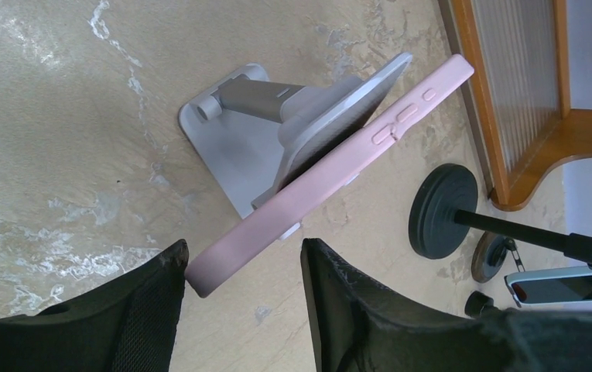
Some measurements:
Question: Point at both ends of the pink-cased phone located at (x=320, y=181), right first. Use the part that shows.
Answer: (x=468, y=62) and (x=191, y=285)

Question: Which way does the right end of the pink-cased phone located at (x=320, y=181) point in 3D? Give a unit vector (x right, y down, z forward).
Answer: [0.74, -0.58, 0.34]

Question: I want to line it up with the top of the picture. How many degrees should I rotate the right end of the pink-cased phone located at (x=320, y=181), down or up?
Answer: Turn it down by 39 degrees.

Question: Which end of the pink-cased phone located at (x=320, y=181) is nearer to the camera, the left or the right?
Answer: Left.

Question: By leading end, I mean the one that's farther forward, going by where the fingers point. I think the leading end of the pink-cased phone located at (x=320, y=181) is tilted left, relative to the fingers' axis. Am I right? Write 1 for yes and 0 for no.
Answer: 0

